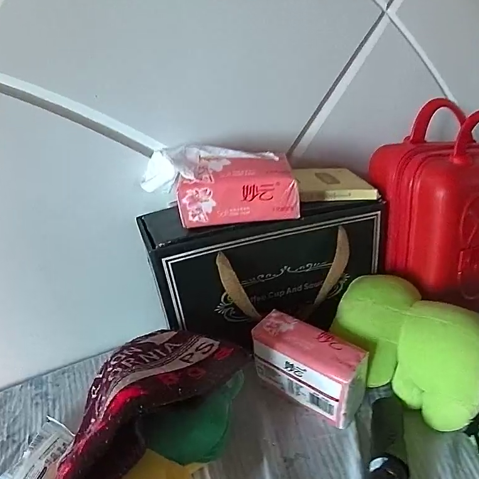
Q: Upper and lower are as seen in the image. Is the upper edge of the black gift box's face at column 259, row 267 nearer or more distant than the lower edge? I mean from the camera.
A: Nearer.
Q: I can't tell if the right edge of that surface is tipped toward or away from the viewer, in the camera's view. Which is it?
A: Away.
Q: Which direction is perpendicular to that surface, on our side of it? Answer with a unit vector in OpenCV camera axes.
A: x=0.32, y=0.40, z=-0.86
